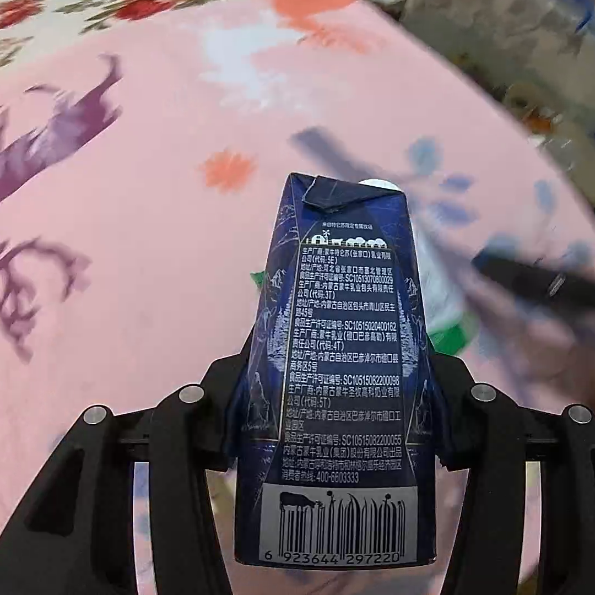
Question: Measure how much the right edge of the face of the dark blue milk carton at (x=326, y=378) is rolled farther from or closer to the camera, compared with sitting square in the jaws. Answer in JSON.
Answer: {"direction": "farther", "degrees": 5}

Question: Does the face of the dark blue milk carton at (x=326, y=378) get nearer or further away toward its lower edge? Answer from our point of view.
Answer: nearer

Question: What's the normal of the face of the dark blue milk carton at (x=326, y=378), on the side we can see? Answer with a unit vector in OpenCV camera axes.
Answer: [-0.01, -0.45, -0.89]

